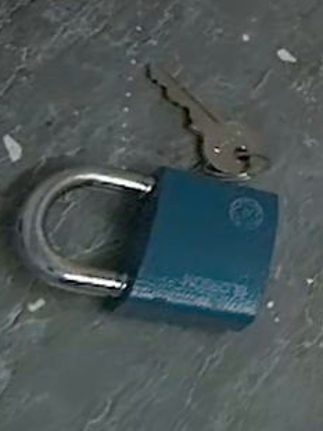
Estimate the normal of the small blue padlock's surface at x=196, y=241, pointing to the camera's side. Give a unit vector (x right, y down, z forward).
(0.37, -0.38, -0.85)
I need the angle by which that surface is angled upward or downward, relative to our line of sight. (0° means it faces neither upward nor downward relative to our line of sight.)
23° up.
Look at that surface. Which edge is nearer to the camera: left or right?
Left.
